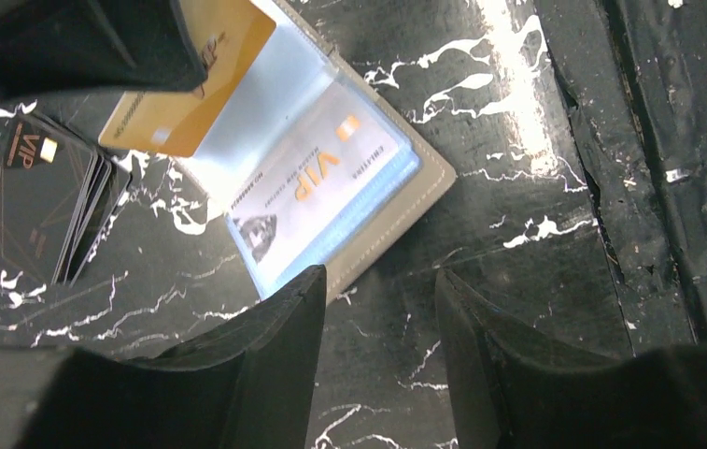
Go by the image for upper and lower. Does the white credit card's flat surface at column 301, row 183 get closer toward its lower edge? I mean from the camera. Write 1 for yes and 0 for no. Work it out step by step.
Normal (right, down, forward): x=-0.49, y=-0.19, z=-0.85
Result: 1

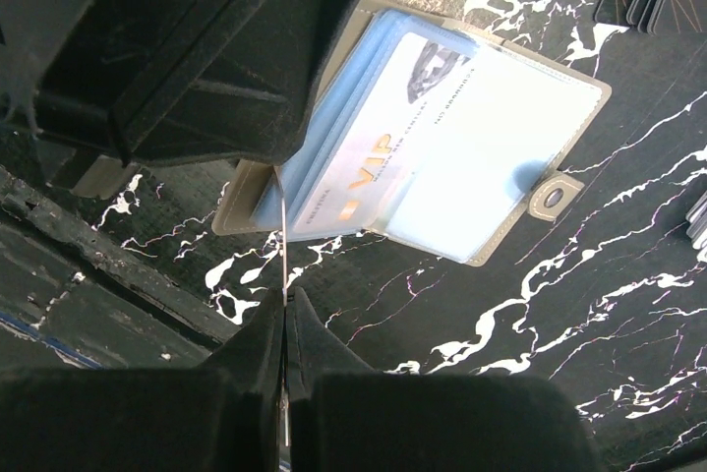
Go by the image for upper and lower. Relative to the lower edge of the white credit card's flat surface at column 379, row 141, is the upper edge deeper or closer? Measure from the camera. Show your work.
Normal (right, down, forward): x=0.61, y=0.67, z=-0.42
Result: closer

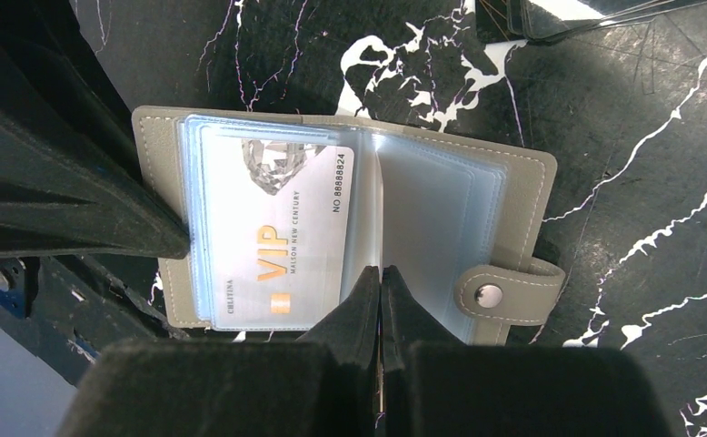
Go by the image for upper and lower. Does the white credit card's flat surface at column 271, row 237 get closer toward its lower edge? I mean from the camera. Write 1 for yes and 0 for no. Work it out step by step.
Normal (right, down, forward): x=0.11, y=0.36, z=-0.93
Result: 0

